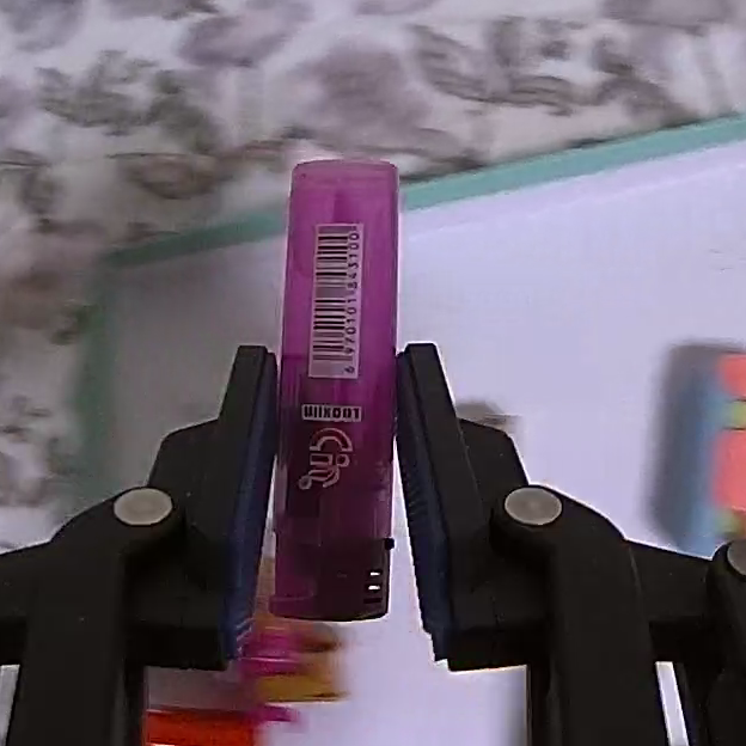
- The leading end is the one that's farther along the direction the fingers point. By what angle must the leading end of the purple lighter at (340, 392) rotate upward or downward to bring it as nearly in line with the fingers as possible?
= turn it down by 57 deg
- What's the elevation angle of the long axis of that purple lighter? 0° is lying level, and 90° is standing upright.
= 14 deg
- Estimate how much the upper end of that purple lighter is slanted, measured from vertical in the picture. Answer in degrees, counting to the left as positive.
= -2
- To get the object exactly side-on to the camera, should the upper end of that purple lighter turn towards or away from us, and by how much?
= turn it towards us by 1 deg
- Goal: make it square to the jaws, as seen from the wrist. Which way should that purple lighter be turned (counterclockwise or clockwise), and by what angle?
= turn it CCW by 2 deg
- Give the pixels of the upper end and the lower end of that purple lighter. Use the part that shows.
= (347, 159) and (332, 623)
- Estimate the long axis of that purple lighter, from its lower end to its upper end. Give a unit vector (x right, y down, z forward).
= x=0.02, y=-1.00, z=0.05
